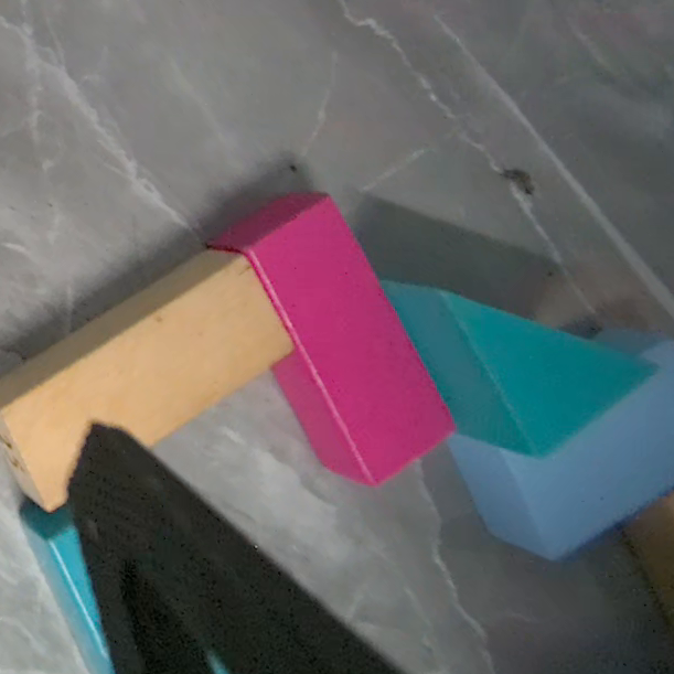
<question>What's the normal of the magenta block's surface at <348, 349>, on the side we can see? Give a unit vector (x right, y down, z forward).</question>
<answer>x=0.66, y=0.11, z=-0.74</answer>
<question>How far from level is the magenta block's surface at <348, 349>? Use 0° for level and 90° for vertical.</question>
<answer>2 deg.</answer>
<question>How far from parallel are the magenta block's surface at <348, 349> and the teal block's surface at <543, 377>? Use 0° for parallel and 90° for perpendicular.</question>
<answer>1 deg.</answer>
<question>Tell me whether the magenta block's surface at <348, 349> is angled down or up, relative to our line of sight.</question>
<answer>Down.</answer>
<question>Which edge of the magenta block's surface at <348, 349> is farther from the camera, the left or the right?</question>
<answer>Right.</answer>
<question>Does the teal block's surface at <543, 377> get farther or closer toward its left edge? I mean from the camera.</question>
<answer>Closer.</answer>
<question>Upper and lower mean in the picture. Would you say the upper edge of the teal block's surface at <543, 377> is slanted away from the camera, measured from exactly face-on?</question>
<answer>Nope.</answer>
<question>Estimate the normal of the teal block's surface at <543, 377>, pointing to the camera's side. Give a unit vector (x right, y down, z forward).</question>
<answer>x=0.68, y=0.11, z=-0.72</answer>
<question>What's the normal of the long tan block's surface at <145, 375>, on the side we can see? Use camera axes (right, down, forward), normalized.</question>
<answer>x=0.67, y=0.07, z=-0.74</answer>
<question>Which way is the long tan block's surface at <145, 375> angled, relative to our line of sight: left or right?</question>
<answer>Right.</answer>
